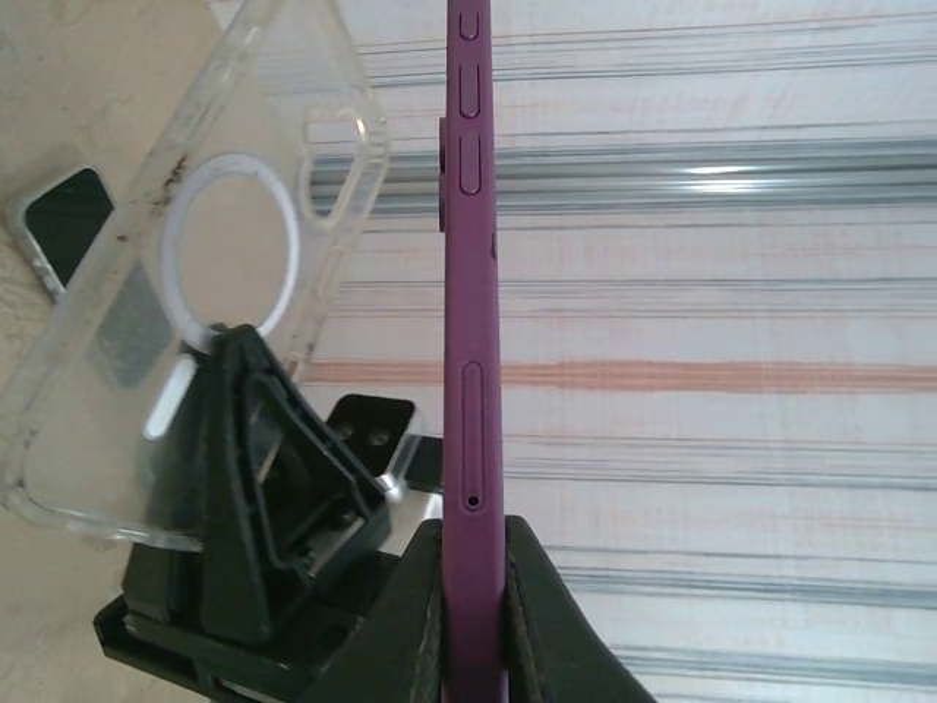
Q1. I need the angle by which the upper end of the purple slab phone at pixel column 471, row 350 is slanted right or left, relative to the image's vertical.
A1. 1 deg left

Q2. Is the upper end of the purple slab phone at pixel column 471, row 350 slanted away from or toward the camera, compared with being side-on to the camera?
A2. away

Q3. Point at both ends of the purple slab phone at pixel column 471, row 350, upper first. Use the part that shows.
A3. column 464, row 0 and column 477, row 702

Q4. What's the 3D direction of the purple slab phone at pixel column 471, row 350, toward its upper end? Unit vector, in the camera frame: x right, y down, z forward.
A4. (-0.02, -0.95, 0.31)

